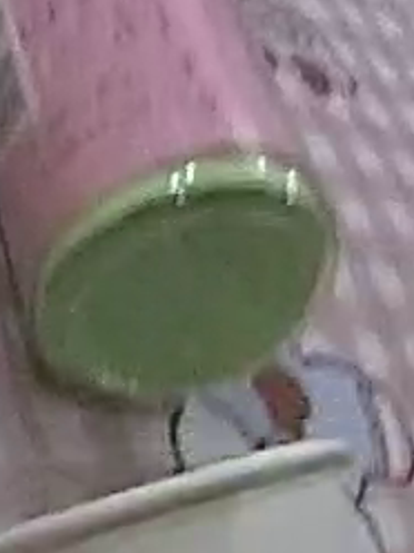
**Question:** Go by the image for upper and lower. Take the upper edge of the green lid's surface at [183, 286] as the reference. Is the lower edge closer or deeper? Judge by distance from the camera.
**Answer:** deeper

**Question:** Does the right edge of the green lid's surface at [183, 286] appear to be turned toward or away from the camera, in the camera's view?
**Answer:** away

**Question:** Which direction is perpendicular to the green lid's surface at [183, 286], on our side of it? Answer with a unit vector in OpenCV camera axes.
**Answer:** (0.31, 0.72, -0.63)

